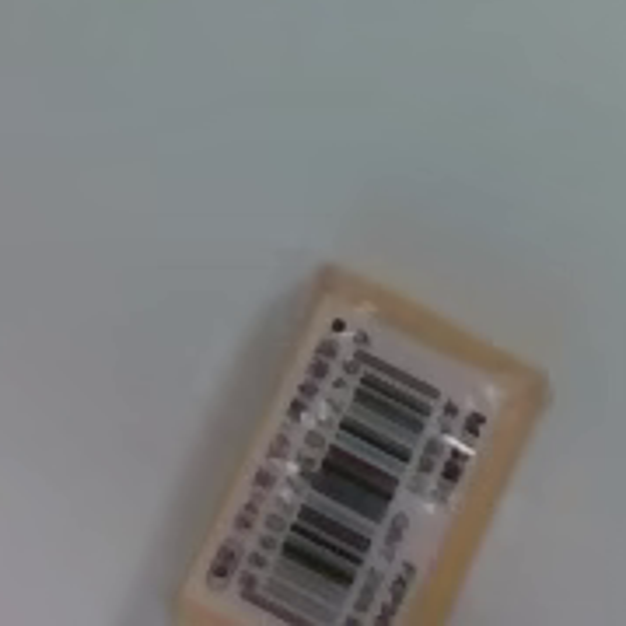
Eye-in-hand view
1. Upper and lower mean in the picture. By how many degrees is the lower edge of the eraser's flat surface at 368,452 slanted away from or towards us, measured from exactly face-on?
Away from us by 5 deg.
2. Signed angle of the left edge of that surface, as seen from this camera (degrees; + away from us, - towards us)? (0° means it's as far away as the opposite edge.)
-2
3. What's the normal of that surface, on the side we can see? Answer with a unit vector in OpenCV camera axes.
[0.02, 0.03, -1.00]
